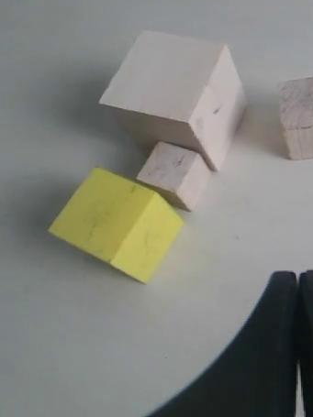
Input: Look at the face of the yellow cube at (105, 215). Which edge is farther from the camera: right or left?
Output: Left
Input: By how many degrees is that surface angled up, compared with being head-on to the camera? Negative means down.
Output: 26
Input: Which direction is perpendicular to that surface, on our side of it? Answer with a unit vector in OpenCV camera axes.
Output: (-0.39, -0.40, -0.83)
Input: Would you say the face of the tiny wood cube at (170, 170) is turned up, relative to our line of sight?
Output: Yes
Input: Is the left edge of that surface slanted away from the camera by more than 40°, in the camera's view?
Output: No
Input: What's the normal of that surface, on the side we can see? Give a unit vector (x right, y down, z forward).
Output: (-0.37, -0.40, -0.84)
